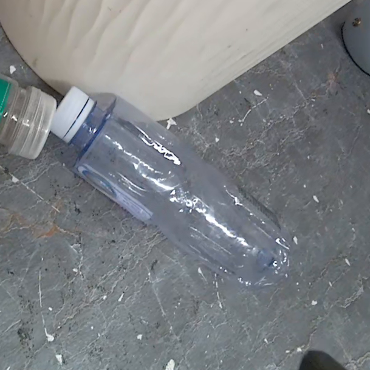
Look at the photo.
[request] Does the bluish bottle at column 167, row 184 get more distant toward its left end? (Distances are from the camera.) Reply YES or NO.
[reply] NO
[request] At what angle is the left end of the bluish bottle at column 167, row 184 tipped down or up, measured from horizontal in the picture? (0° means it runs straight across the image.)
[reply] up by 38 deg
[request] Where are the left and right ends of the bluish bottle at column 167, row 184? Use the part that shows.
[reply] column 62, row 100 and column 284, row 277
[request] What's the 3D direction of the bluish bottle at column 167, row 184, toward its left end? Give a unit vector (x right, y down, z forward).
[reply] (-0.77, -0.58, -0.28)
